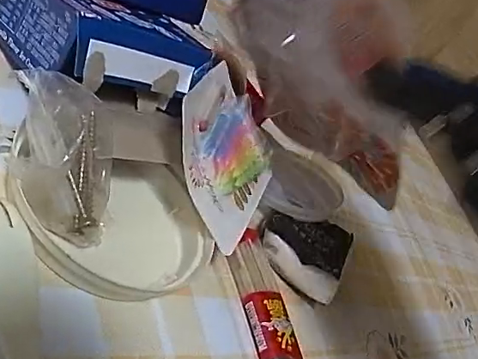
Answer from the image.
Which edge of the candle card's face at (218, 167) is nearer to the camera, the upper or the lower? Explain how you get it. Normal (right, down, forward): x=0.83, y=-0.29, z=-0.48
Result: lower
